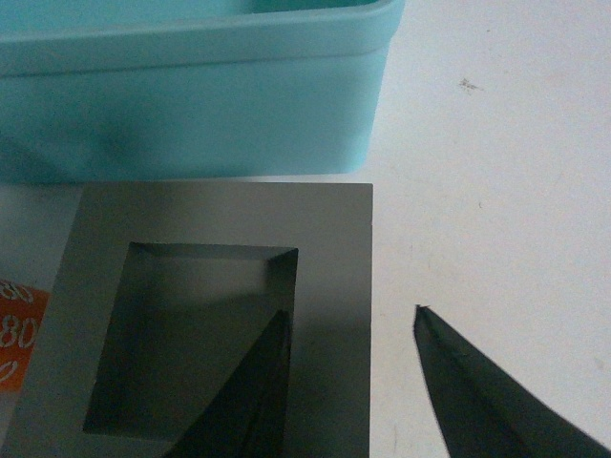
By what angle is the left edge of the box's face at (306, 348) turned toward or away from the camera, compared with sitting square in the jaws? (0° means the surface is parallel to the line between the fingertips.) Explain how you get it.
Normal (right, down, forward): [-0.09, -0.39, -0.92]
Line between the fingertips: [1.00, 0.02, 0.00]
Result: 6 degrees away from the camera
